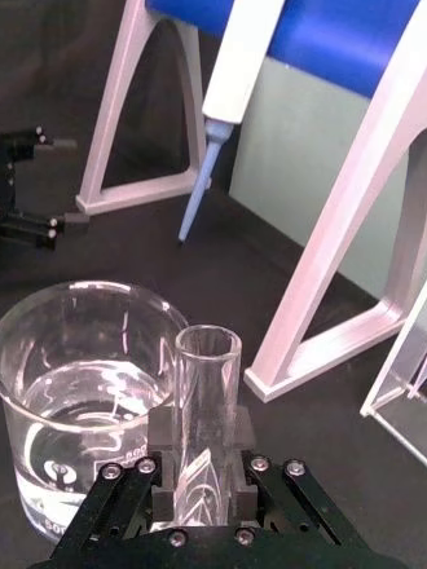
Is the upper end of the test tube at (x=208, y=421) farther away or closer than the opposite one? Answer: Closer.
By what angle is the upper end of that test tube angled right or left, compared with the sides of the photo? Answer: 2° right.
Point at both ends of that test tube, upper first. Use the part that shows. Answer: (x=211, y=325) and (x=203, y=528)
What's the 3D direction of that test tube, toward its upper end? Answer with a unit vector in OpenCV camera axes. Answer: (0.04, -0.97, -0.24)
